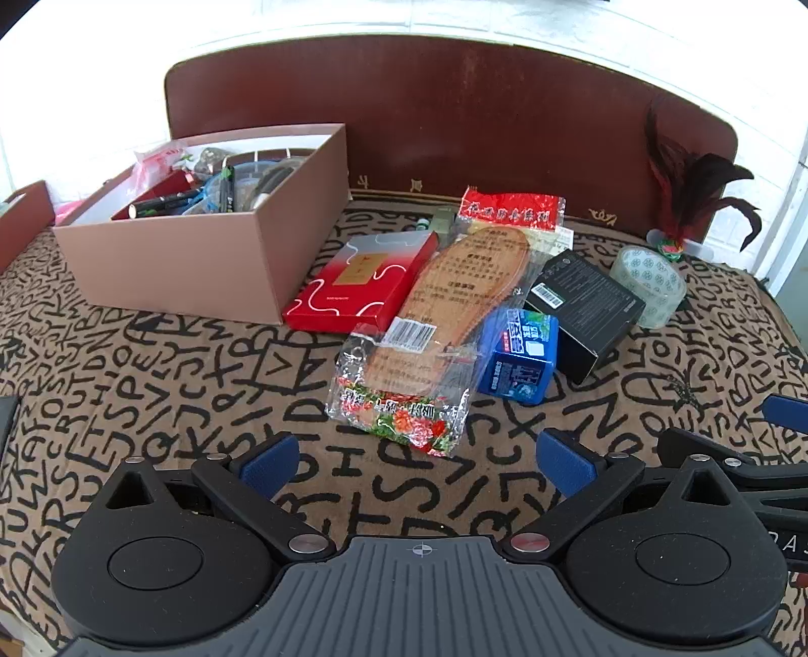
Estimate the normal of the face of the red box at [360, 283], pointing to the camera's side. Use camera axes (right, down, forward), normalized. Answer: (-0.28, -0.74, -0.61)
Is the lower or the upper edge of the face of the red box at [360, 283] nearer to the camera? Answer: the lower edge
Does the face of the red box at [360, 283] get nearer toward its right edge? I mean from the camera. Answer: yes
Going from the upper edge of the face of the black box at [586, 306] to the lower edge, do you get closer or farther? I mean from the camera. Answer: closer
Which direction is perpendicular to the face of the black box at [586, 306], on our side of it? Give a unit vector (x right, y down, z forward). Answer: (-0.03, -0.65, -0.76)
